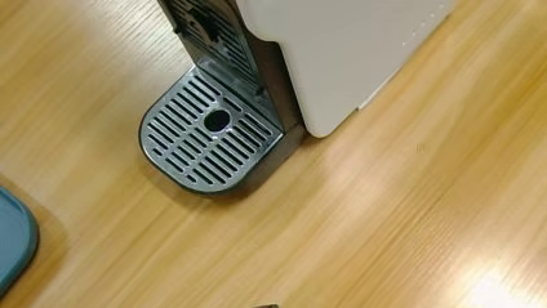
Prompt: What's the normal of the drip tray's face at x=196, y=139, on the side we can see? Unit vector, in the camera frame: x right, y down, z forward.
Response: (-0.21, -0.48, -0.85)

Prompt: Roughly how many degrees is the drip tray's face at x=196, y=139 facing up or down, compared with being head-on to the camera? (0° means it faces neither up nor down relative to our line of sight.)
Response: Up by 31°.

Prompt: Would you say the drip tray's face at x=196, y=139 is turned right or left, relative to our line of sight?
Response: Left.

